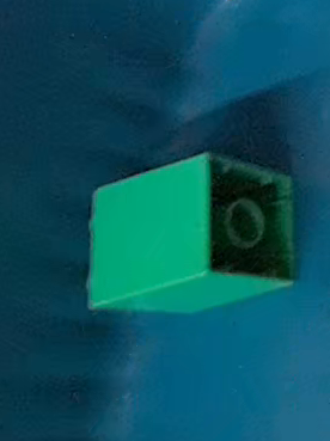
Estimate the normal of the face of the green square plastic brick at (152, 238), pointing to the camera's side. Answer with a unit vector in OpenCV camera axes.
[-0.74, -0.15, -0.65]
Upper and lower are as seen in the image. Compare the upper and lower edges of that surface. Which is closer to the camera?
Lower
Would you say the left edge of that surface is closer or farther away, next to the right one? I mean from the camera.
Farther away
